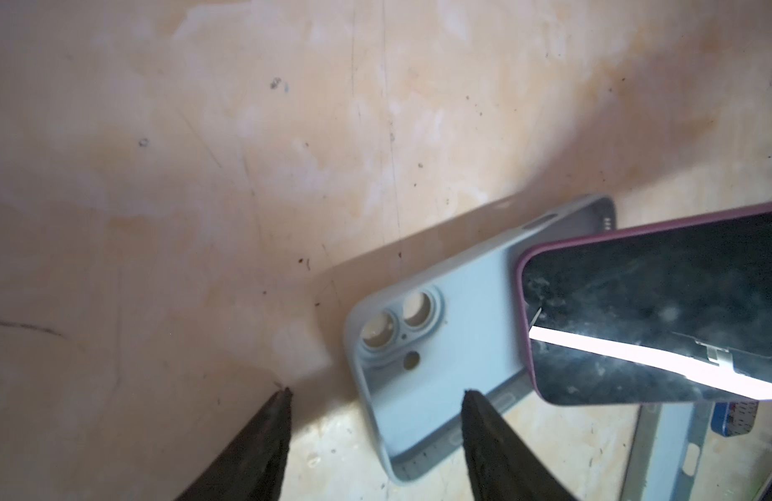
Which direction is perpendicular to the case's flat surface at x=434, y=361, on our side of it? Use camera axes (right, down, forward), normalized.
(0.40, 0.08, -0.91)
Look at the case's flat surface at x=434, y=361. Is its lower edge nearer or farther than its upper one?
Farther
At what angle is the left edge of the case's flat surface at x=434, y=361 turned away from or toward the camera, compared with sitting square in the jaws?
Toward the camera by 21°
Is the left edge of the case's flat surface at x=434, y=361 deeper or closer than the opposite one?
Closer
